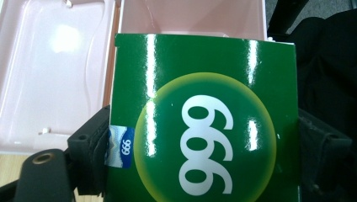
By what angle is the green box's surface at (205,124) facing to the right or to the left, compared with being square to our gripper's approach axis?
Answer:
0 deg.
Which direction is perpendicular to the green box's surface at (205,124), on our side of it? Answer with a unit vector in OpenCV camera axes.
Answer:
(0.01, -0.09, -1.00)
